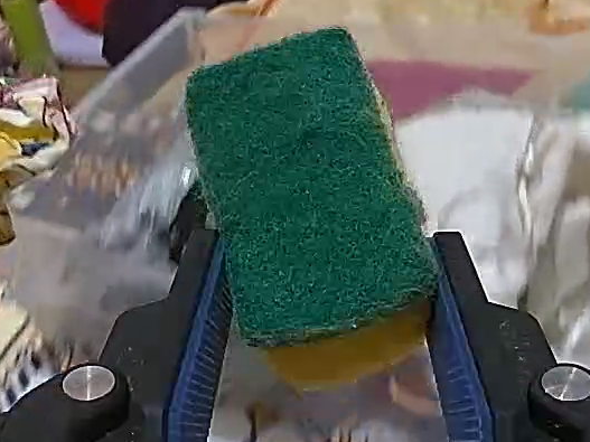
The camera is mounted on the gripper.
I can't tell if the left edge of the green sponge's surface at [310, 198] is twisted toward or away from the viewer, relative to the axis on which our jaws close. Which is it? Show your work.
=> Normal (right, down, forward): [-0.22, -0.36, -0.91]
Line between the fingertips: [1.00, 0.01, -0.03]
Result: Away.
